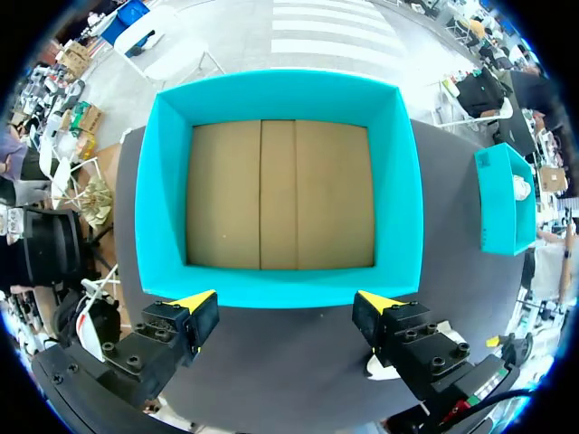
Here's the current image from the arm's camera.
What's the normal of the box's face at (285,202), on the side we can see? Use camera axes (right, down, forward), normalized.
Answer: [0.03, -0.02, -1.00]
